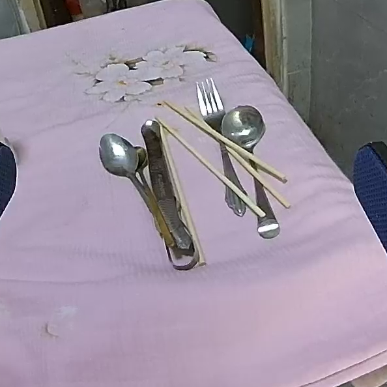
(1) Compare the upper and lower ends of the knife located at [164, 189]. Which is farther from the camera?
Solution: the upper end
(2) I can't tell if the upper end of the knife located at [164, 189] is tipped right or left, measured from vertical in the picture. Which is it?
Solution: left
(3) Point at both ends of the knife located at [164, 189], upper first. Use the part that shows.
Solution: [146, 121] and [183, 256]
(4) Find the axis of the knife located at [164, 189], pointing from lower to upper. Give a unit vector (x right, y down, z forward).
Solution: x=-0.24, y=-0.70, z=0.68
